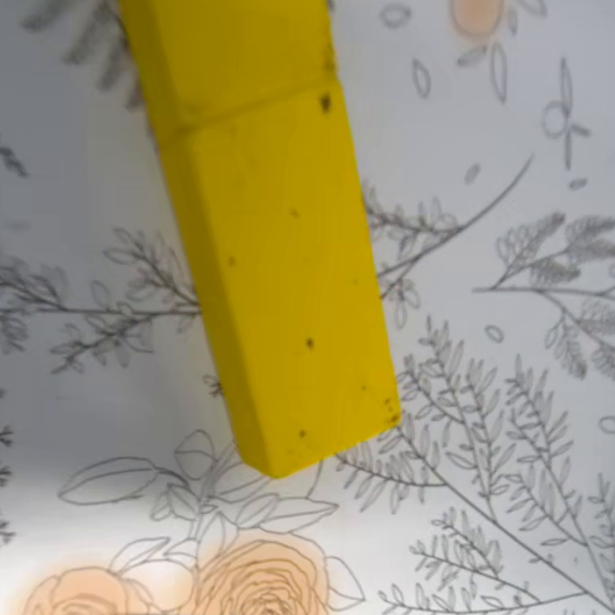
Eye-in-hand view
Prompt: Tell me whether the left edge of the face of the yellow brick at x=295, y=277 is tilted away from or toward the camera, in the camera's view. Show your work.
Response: Normal (right, down, forward): (0.49, 0.04, -0.87)
Result: Toward

